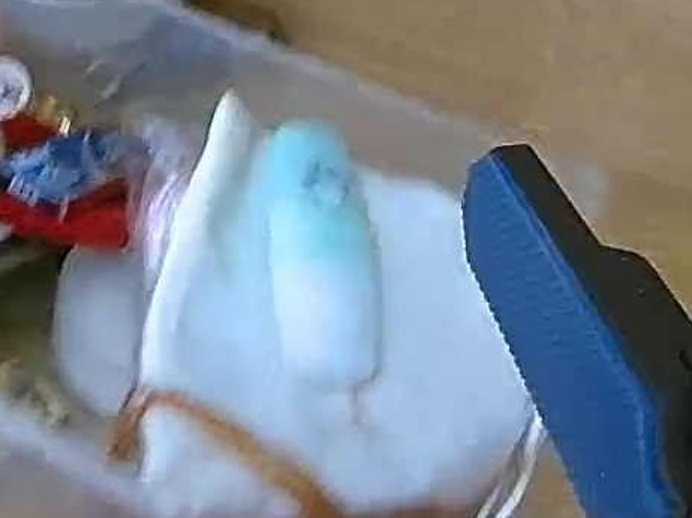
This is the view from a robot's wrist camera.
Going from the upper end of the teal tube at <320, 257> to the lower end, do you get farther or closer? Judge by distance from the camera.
Closer
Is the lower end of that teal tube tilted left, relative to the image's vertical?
No
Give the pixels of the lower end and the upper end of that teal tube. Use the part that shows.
<343, 392> and <295, 121>
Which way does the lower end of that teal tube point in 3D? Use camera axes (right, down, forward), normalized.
[0.17, 0.83, -0.53]
